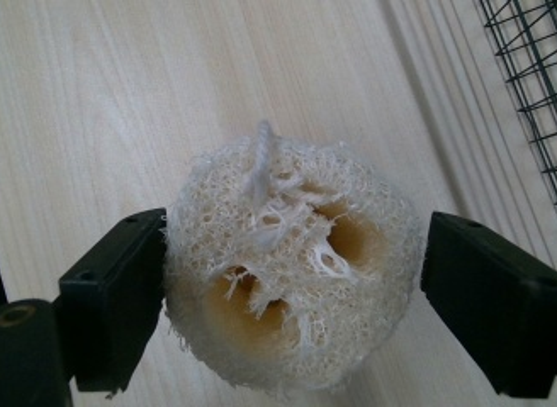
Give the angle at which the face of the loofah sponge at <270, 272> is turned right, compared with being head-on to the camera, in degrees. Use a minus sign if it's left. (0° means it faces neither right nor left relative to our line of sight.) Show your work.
Normal (right, down, forward): (0.04, 0.16, -0.99)
Result: 1
